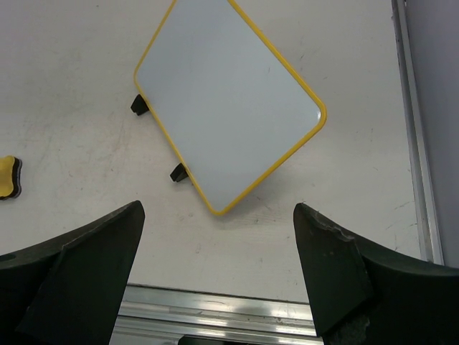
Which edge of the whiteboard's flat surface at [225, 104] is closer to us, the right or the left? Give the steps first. Normal (right, down, forward): [-0.60, 0.07, -0.80]
Result: the right edge
